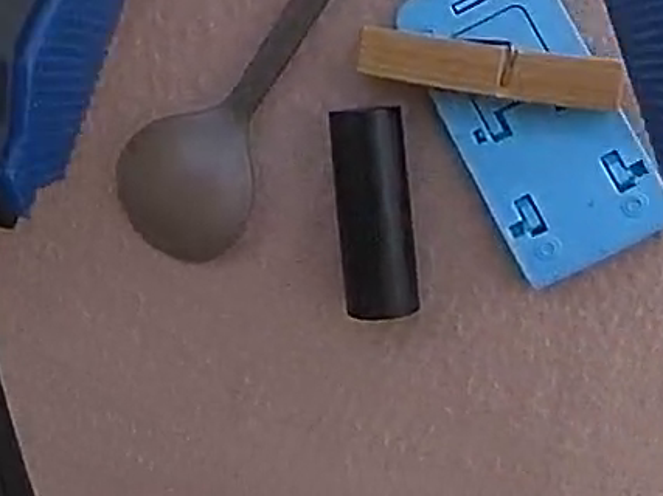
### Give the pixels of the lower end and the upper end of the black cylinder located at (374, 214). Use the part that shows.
(386, 320) and (363, 107)

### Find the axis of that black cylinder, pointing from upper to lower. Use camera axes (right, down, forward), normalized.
x=0.09, y=0.98, z=0.20

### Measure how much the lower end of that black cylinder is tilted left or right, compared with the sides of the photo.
6° right

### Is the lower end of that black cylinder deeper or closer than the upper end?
deeper

